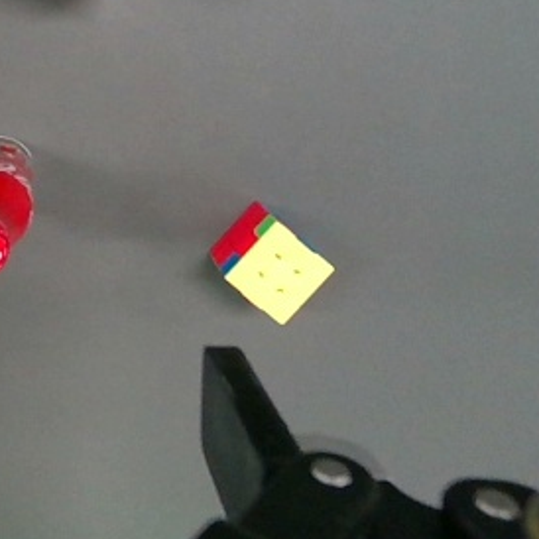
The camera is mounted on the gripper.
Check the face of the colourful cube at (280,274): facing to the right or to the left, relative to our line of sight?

right

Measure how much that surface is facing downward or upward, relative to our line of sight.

down by 22°

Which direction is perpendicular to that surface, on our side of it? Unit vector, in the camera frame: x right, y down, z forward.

x=0.26, y=0.35, z=-0.90

